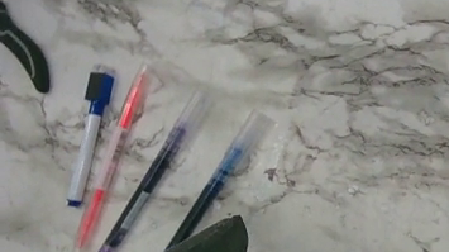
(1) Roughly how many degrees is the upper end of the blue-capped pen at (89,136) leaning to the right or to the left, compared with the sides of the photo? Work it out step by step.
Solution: Ends: upper (106,67); lower (73,206)
Result: Right by 13°
